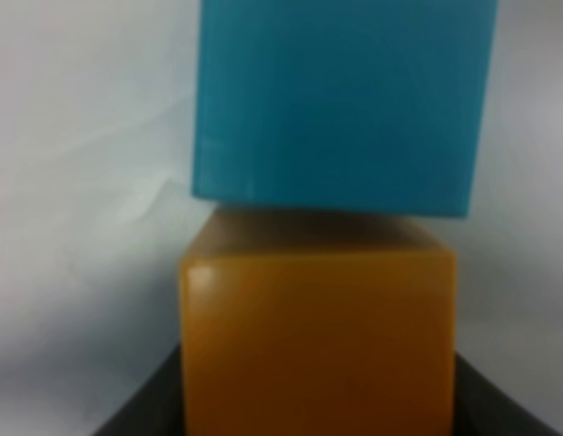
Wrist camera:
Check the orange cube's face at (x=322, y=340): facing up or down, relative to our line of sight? Down
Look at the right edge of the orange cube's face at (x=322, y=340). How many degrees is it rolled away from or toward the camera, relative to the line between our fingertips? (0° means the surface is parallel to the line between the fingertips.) 2° away from the camera
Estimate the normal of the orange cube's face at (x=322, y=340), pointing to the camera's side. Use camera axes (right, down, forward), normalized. [0.04, 0.19, -0.98]
